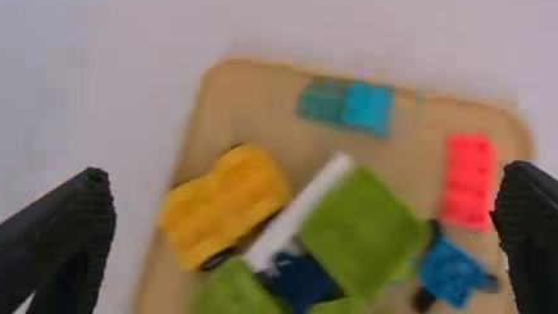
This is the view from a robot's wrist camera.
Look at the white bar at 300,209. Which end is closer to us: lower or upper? The upper end.
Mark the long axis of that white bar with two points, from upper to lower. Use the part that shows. 347,155 and 249,266
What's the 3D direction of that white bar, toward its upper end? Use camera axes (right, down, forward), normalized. (0.68, -0.73, -0.10)
